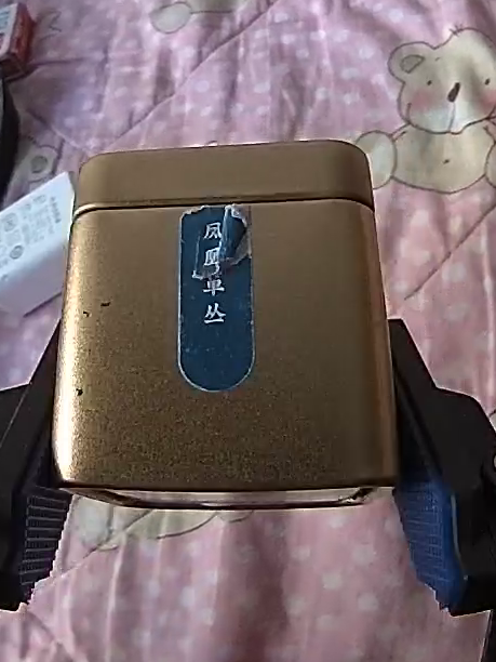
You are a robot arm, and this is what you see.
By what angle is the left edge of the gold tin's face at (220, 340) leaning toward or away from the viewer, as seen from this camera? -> Away from the viewer by 8°
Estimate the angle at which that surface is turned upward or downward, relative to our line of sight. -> Upward by 13°
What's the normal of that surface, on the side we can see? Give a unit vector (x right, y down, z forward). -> x=-0.10, y=-0.24, z=-0.96
